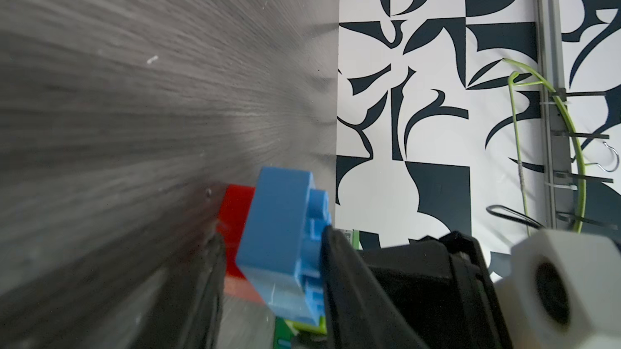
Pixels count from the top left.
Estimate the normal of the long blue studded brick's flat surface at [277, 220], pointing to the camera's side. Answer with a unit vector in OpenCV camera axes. (-0.03, -0.43, -0.90)
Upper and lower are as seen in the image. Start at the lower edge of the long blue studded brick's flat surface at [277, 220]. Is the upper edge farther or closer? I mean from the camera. Farther.
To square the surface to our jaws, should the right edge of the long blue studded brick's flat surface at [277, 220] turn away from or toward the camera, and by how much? Turn it away from the camera by 8 deg.
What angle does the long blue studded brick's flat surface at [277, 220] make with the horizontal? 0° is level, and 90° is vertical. 86 deg.
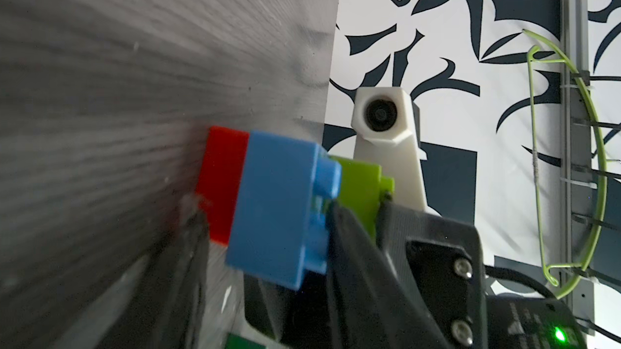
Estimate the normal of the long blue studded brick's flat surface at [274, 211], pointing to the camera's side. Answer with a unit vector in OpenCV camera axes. (-0.03, -0.06, -1.00)
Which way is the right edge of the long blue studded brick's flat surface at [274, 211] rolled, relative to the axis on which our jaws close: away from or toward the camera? Toward.
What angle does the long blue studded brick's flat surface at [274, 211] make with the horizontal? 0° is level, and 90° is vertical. 87 deg.
